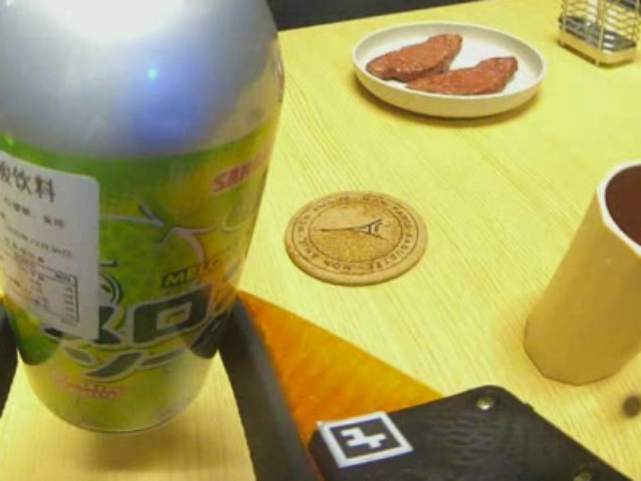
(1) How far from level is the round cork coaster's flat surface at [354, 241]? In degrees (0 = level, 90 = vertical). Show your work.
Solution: Normal (right, down, forward): [0.05, -0.68, -0.73]
Up: [0.04, -0.68, -0.73]
Result: 1 degree.
